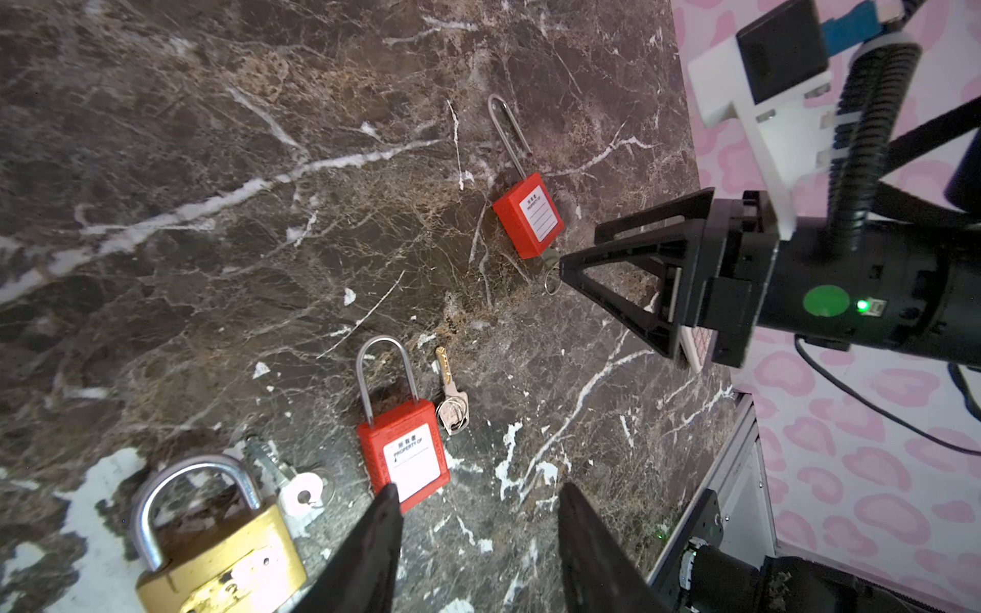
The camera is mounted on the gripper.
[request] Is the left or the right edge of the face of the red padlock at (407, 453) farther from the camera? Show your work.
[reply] Normal (right, down, forward): x=0.64, y=-0.04, z=-0.77
Result: The right edge.
